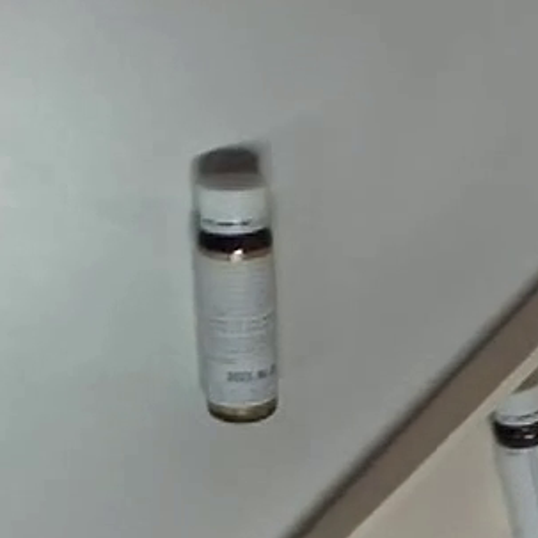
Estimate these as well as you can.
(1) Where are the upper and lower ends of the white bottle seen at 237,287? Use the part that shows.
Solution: 232,148 and 242,422
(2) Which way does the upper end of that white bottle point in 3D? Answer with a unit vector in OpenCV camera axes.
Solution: x=-0.02, y=-0.95, z=-0.32
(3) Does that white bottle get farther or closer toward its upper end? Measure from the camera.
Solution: Closer.
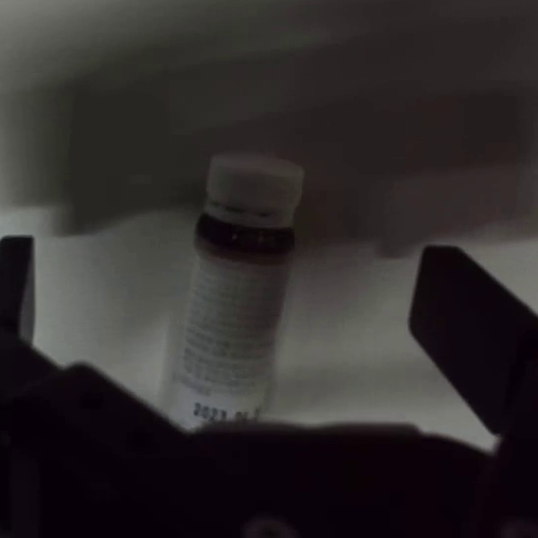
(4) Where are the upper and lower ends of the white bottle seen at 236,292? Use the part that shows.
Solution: 261,156 and 210,434
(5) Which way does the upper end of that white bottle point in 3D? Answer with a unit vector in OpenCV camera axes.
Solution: x=0.19, y=-0.95, z=-0.25
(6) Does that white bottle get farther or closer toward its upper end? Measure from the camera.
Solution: Closer.
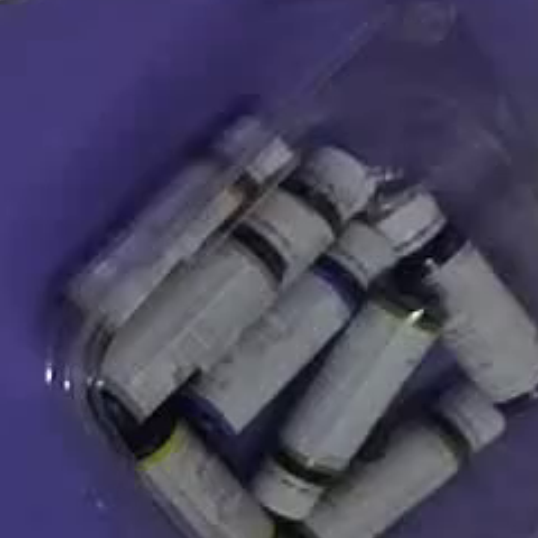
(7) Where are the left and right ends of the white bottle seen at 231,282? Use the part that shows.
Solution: 111,393 and 359,162
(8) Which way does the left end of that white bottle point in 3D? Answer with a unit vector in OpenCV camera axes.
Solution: x=-0.65, y=0.63, z=-0.42
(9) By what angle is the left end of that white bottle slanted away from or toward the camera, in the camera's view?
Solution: 24° toward the camera.
